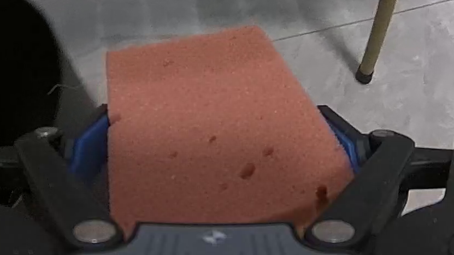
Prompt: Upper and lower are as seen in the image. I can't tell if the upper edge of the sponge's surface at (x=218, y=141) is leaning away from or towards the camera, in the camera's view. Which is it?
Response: Away.

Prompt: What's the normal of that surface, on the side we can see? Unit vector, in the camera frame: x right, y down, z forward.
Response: (-0.04, -0.70, -0.71)

